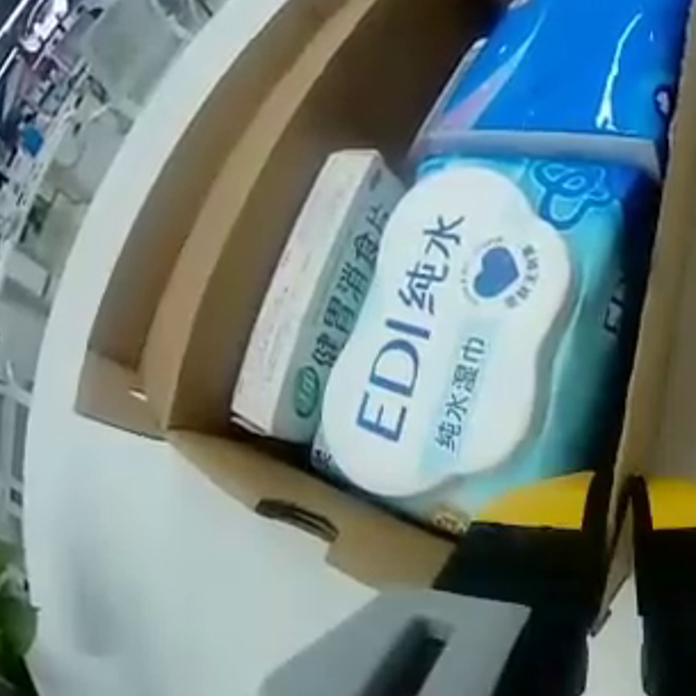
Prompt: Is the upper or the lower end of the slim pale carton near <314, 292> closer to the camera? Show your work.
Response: Ends: upper <376, 152>; lower <268, 437>
Axis, lower to upper (right, down, forward): x=0.34, y=-0.94, z=0.07
Result: lower

